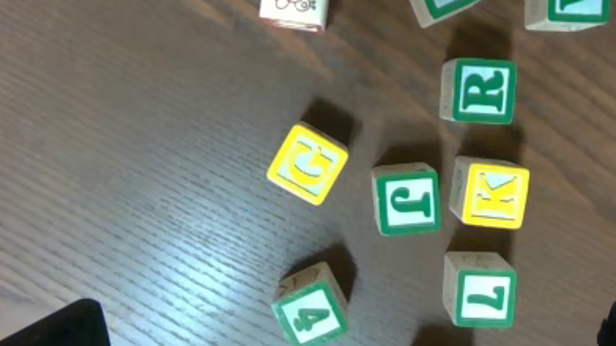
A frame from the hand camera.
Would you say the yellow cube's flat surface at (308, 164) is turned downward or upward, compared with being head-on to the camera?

Down

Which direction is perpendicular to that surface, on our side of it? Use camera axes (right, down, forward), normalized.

(-0.04, 0.18, -0.98)

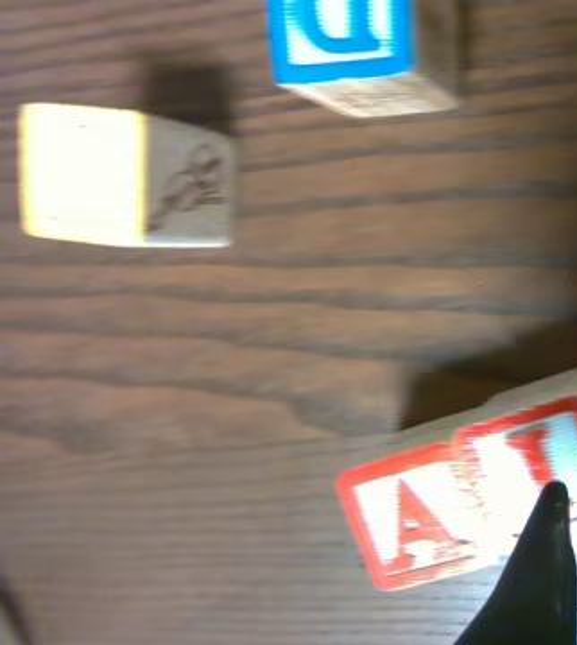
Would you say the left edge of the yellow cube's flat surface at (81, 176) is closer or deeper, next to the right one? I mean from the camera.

Deeper

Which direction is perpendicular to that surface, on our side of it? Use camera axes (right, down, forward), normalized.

(-0.53, 0.08, -0.85)

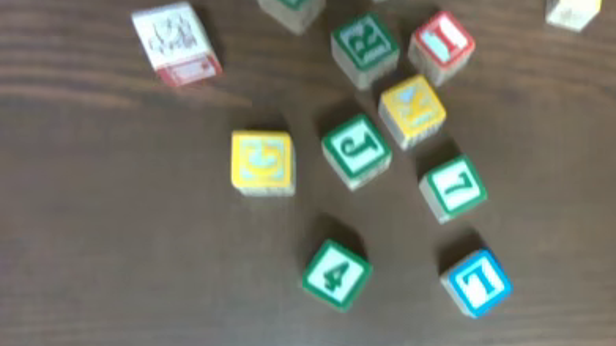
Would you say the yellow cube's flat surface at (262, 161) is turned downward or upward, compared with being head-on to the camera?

Up

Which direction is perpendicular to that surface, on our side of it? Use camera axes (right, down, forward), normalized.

(-0.05, -0.19, -0.98)

